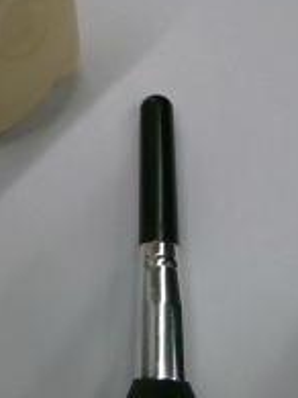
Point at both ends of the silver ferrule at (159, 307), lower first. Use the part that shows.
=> (162, 379) and (157, 241)
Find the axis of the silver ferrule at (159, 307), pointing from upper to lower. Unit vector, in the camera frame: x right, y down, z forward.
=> [0.02, 0.90, -0.43]
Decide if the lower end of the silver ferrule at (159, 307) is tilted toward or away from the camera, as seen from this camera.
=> toward the camera
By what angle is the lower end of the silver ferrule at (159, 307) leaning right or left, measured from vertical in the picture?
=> 2 deg right
